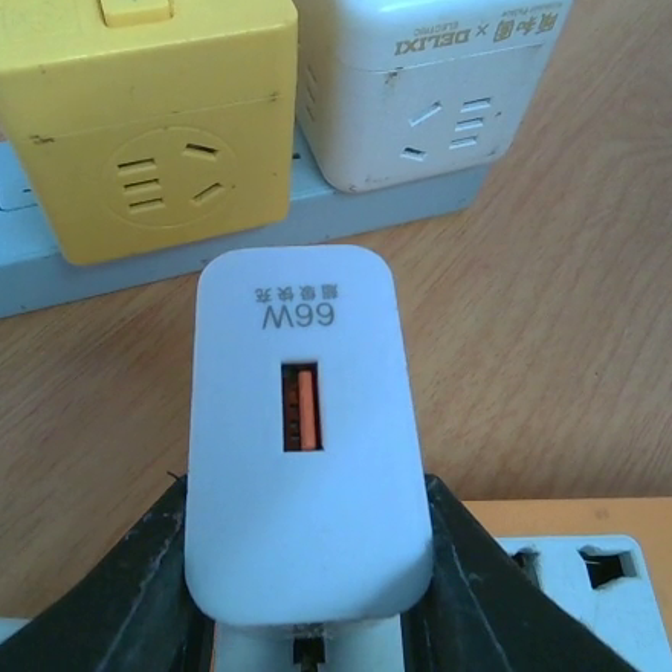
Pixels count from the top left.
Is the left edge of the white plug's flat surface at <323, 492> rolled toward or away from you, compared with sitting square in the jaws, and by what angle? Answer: 2° toward me
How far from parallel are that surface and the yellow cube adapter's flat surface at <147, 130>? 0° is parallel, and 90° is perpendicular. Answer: 90°
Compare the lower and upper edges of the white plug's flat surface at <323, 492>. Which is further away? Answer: the upper edge
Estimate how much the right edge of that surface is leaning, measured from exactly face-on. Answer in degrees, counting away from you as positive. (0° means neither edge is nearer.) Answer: 3
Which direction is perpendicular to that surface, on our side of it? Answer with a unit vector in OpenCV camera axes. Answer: [0.07, -0.46, -0.88]
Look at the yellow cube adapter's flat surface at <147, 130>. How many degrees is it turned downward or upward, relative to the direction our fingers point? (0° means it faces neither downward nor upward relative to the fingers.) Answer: 34° downward
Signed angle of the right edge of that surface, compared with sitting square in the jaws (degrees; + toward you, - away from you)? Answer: -19
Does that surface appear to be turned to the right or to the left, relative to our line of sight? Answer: to the right
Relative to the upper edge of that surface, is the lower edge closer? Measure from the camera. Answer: no
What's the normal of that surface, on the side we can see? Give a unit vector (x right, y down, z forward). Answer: [0.33, 0.85, -0.41]
